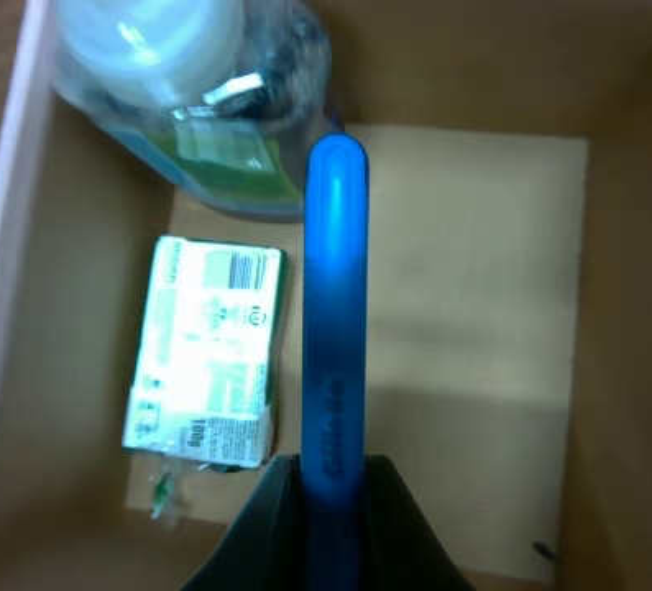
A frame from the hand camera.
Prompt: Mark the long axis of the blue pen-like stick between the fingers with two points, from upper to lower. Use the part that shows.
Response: column 335, row 135 and column 335, row 590

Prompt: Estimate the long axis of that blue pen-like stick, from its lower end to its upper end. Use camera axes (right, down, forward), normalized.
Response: [0.00, -1.00, 0.04]

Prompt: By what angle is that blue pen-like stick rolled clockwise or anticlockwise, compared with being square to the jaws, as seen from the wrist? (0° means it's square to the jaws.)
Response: 0°

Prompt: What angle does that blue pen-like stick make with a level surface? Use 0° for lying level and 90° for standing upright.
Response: 5°

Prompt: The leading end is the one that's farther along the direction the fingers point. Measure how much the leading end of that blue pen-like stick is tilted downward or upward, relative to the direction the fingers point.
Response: 63° up

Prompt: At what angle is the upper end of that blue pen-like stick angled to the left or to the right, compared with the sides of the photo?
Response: 0°

